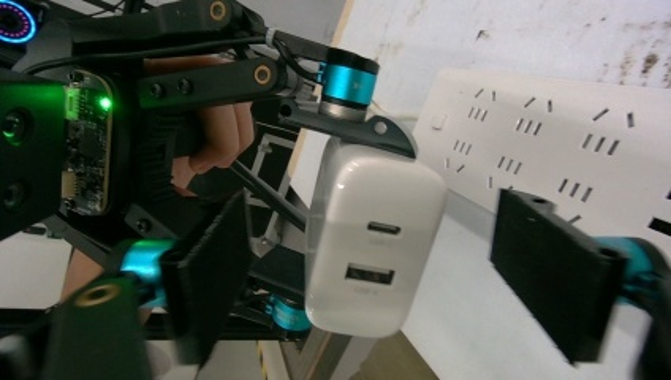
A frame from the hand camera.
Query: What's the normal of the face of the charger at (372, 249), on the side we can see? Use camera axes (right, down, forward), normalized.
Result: [0.05, 0.31, -0.95]
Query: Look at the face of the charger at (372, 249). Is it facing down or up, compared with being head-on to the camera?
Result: down
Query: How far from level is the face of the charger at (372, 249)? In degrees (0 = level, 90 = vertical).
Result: 70°
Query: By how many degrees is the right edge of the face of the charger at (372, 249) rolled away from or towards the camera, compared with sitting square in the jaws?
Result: 3° away from the camera
